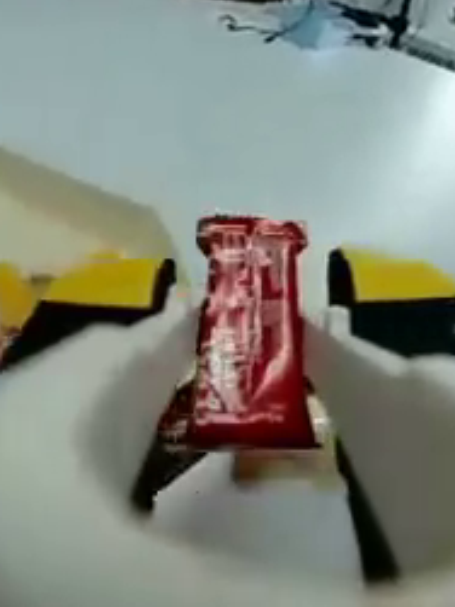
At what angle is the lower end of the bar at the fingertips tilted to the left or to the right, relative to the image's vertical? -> left by 3°
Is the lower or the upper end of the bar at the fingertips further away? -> upper
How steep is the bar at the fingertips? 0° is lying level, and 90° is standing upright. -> 19°
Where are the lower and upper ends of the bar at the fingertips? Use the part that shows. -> (246, 451) and (257, 217)
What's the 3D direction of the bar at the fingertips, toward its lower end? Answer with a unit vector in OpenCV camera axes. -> [-0.07, 0.85, -0.52]
